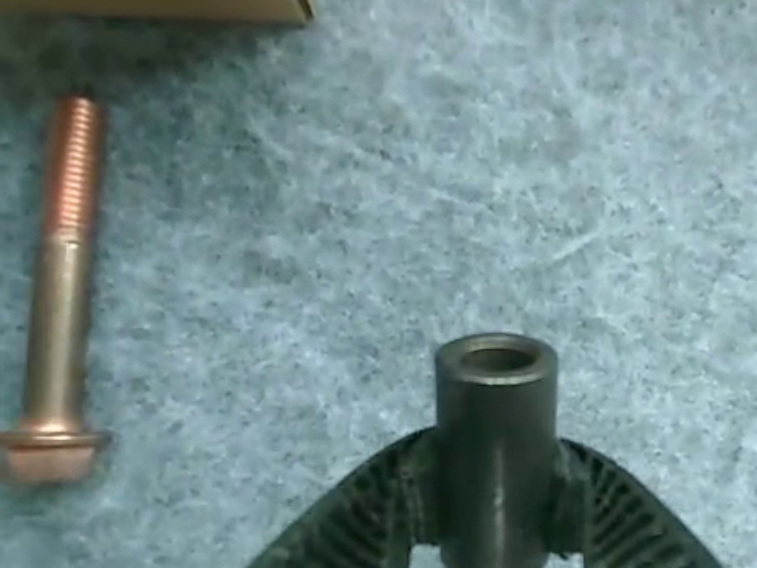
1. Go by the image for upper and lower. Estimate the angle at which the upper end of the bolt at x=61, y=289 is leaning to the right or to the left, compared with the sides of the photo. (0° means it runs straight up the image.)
right by 5°
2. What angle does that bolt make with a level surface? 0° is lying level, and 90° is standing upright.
4°
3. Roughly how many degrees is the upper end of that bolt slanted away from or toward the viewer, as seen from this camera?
away by 8°
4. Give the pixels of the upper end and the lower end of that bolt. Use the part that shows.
x=79, y=97 and x=45, y=483
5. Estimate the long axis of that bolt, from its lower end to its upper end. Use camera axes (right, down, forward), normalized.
x=0.04, y=-0.99, z=0.16
